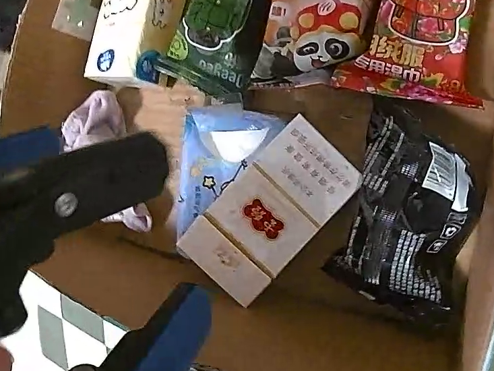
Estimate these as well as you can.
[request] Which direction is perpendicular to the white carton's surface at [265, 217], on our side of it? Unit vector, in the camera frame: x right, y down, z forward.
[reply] (-0.11, -0.01, -0.99)
